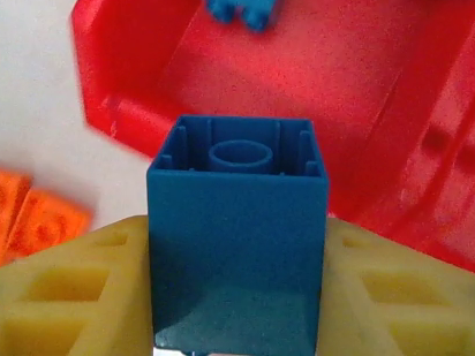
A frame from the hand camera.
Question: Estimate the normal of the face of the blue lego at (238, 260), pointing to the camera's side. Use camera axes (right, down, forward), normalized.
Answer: [-0.08, 0.41, -0.91]

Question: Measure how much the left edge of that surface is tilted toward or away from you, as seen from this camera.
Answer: 5° away

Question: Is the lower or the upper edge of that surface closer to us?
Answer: upper

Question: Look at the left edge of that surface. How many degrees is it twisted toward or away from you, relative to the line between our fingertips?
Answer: 5° away

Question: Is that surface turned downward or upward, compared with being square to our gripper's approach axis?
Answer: up

